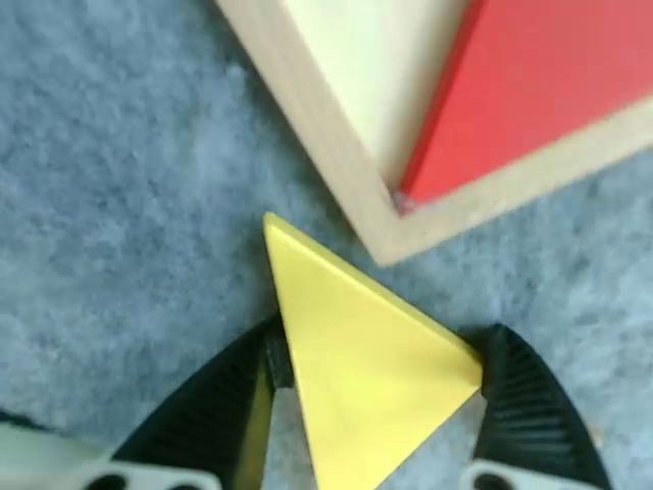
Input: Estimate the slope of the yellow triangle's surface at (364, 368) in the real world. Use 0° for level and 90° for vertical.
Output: 0 deg
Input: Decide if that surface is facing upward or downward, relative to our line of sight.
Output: down
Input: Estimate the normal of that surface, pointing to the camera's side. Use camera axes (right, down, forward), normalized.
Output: [-0.08, 0.42, -0.90]
